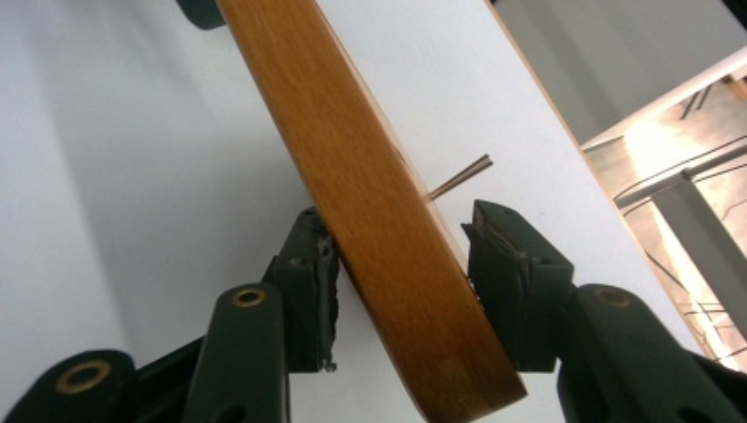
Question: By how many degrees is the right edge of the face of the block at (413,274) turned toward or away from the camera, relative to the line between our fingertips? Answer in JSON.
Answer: {"direction": "away", "degrees": 1}

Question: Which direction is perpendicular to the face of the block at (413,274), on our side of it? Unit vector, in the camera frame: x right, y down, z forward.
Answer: [0.02, -0.16, -0.99]

